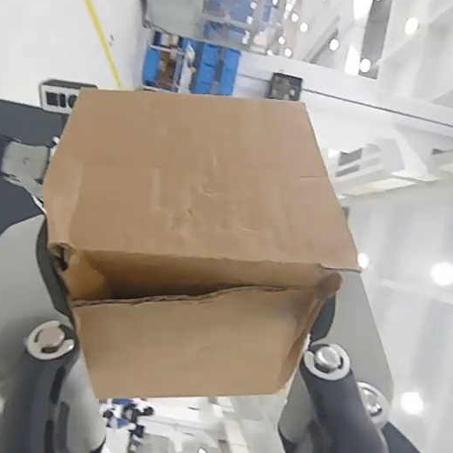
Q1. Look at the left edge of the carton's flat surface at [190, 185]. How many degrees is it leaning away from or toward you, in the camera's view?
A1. 5 degrees toward

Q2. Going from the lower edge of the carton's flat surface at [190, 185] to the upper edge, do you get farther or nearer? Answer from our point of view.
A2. Farther

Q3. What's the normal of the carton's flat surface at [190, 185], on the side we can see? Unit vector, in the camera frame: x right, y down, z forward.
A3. x=0.12, y=-0.68, z=-0.72

